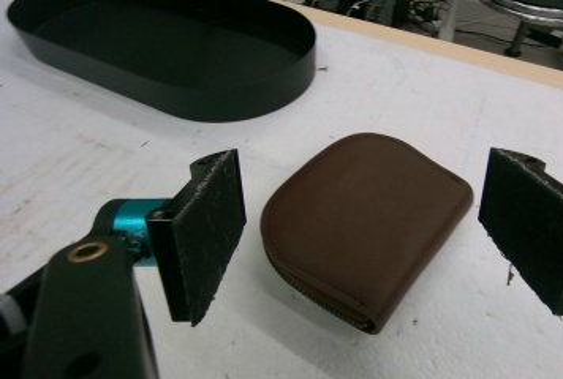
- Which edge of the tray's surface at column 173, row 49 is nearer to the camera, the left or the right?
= right
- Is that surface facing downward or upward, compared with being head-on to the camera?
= up
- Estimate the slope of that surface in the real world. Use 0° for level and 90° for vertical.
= 1°
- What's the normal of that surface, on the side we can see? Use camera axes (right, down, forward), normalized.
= [-0.09, -0.63, -0.77]
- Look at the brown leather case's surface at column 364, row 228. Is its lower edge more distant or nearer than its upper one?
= nearer
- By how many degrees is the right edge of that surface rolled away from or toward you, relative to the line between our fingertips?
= away by 1°
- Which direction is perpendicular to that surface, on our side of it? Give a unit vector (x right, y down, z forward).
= [-0.09, -0.65, -0.75]
